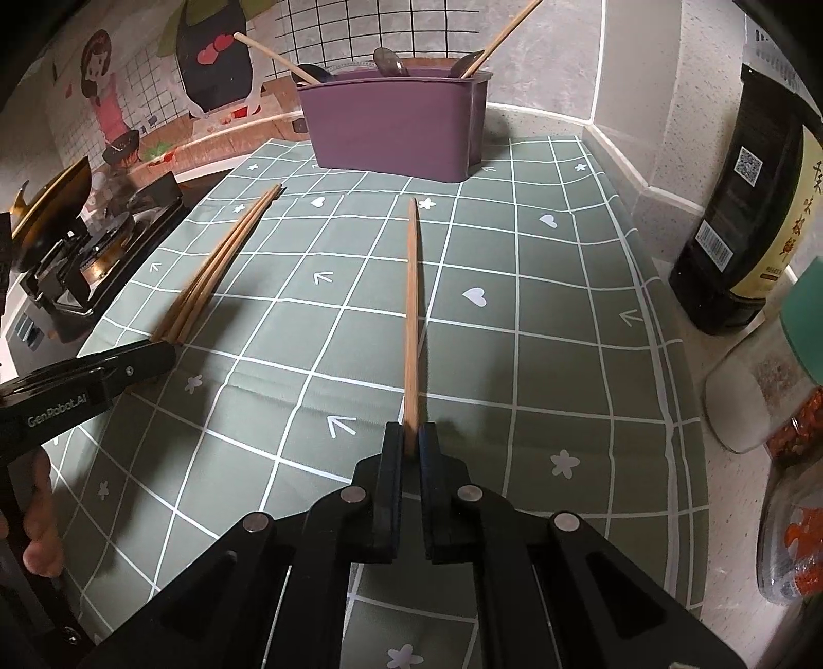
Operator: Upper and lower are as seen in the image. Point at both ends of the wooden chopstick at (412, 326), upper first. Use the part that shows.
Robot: (413, 197) and (410, 456)
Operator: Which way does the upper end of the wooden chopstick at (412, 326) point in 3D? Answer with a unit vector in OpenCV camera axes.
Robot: (0.01, -0.78, 0.63)
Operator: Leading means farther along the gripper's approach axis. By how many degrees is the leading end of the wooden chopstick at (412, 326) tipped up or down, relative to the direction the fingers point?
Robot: up by 39 degrees
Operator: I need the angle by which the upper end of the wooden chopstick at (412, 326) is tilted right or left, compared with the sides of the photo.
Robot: right by 1 degree
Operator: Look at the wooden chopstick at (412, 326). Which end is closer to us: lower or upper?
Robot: lower
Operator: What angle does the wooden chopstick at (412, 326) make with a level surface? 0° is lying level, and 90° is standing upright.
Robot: 2 degrees
